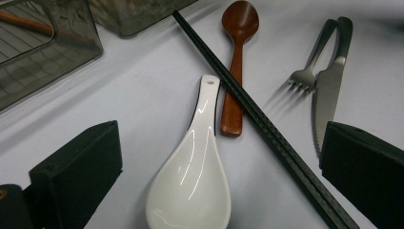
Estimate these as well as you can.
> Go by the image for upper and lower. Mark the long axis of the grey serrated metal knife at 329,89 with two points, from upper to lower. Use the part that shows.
351,17 and 310,151
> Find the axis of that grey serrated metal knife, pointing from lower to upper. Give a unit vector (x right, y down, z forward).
(0.52, -0.67, 0.53)
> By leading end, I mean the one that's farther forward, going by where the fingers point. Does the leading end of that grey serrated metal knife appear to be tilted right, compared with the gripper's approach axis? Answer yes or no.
Yes
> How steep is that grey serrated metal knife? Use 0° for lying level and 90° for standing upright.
2 degrees
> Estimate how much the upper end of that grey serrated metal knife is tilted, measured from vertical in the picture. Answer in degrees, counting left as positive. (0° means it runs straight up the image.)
-17
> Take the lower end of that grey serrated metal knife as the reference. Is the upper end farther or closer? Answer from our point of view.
Farther
